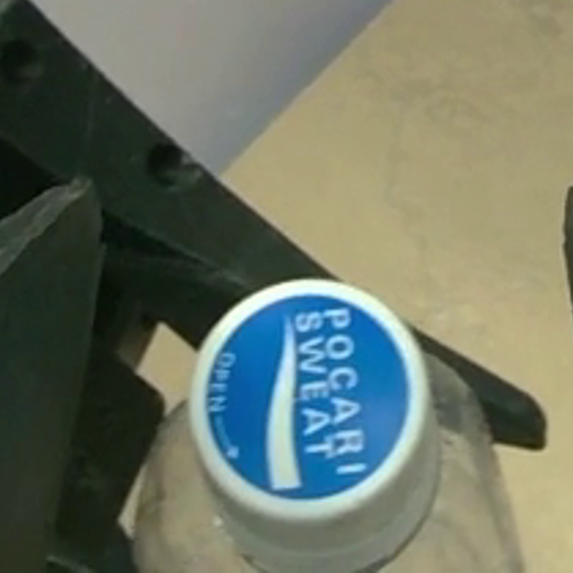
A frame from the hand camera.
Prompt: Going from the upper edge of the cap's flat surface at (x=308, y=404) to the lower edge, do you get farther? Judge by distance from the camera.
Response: Nope

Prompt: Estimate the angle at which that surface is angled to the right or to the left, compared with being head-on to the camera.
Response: 7° to the left

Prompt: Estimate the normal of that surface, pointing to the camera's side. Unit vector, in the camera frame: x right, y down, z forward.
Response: [-0.13, -0.34, -0.93]

